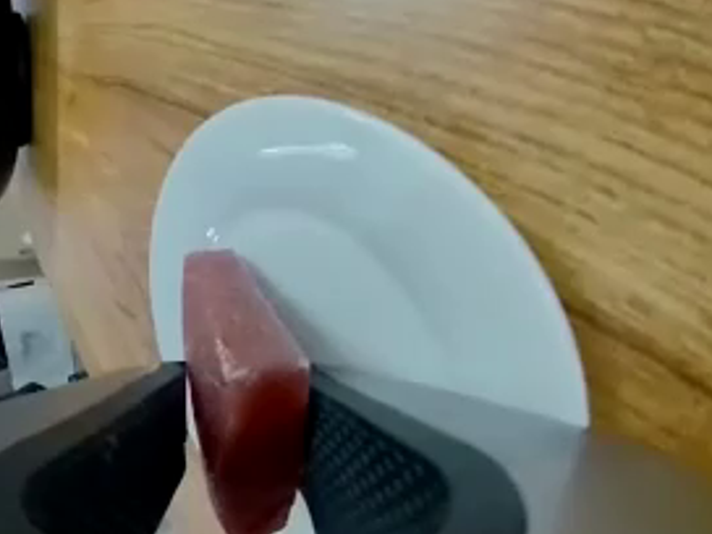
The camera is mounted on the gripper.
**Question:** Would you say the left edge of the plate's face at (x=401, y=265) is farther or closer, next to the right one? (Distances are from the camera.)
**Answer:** Farther

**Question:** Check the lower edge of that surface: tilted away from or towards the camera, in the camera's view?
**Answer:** Away

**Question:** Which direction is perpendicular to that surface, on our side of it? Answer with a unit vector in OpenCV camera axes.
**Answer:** (-0.63, 0.33, -0.70)

